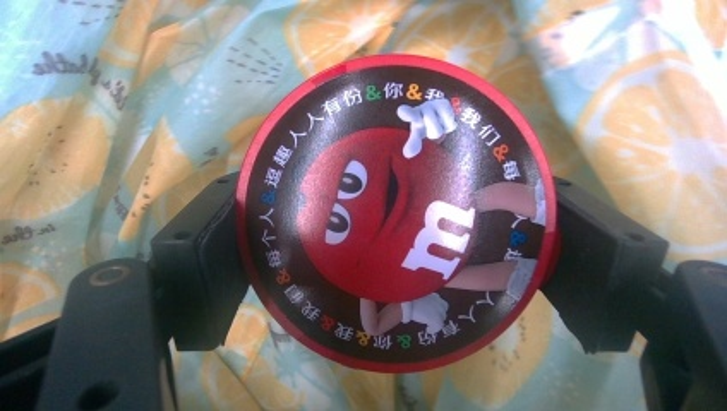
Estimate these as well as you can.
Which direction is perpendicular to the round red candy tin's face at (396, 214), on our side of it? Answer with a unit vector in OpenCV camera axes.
x=-0.08, y=0.15, z=-0.98
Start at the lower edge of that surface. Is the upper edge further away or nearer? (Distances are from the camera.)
nearer
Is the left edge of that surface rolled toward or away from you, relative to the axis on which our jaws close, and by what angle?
5 deg away from me
